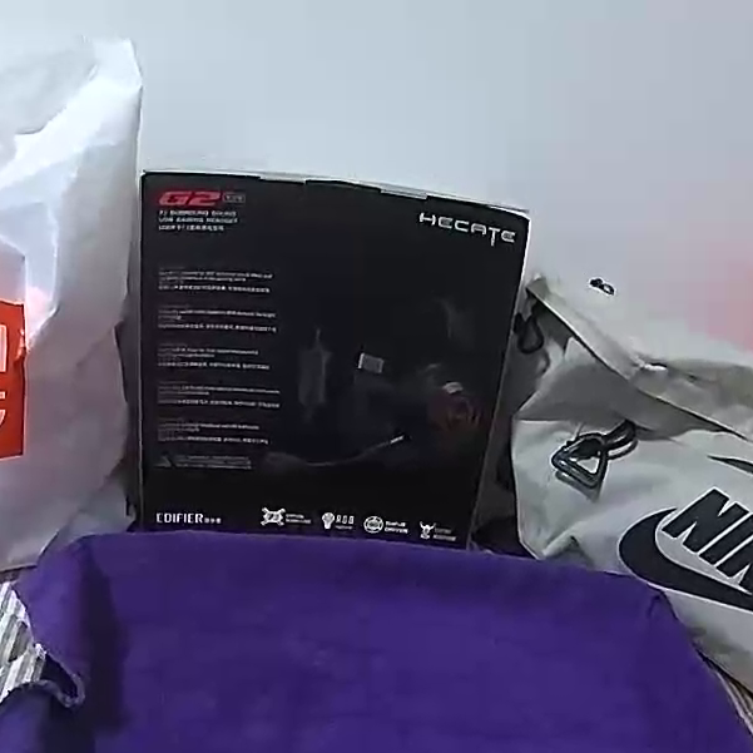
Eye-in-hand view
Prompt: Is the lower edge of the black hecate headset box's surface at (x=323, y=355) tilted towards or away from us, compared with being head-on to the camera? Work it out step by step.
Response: Normal (right, down, forward): (0.18, 0.24, -0.95)
Result: away

